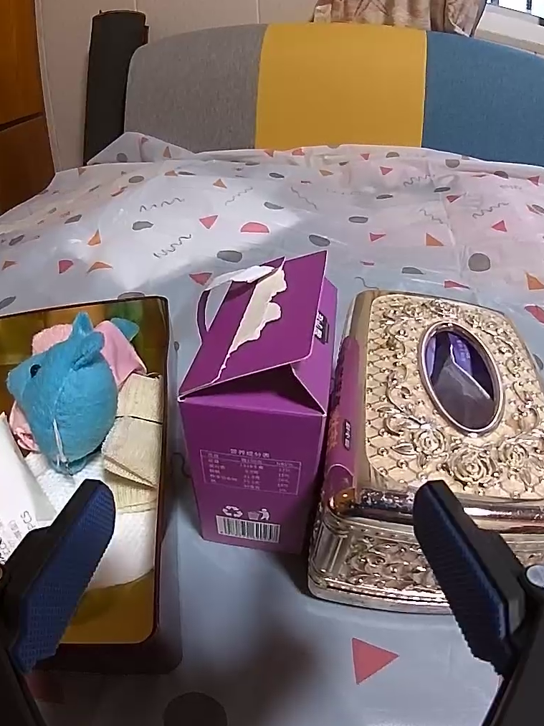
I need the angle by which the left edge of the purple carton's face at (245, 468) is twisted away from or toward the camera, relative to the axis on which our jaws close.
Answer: 8° away
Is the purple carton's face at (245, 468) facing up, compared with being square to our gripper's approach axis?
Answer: no
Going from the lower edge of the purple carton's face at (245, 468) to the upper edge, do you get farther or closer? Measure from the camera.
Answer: closer
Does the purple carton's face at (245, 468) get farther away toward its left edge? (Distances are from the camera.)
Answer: yes
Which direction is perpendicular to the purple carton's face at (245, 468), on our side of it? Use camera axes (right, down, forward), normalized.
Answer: (-0.12, 0.61, -0.79)
